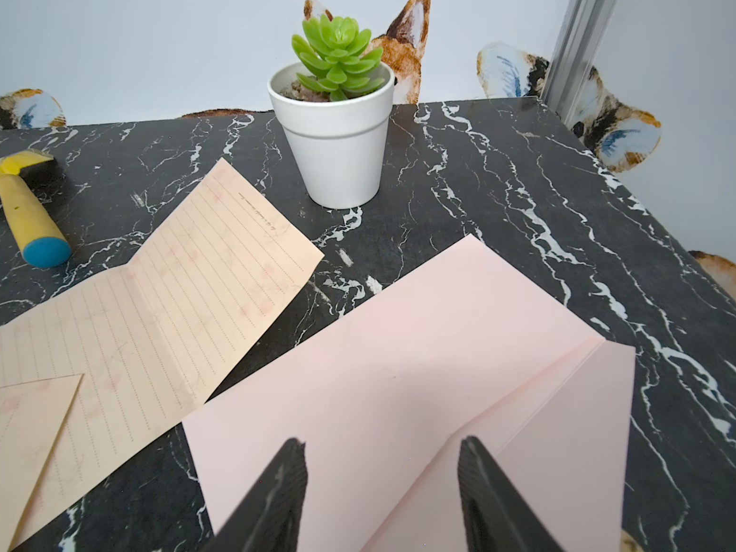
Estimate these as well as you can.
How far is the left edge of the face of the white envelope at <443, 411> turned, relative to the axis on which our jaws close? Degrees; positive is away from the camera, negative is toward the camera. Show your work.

Normal (right, down, forward): x=-0.06, y=-0.66, z=-0.75
Line between the fingertips: x=1.00, y=0.01, z=-0.05
Result: 1

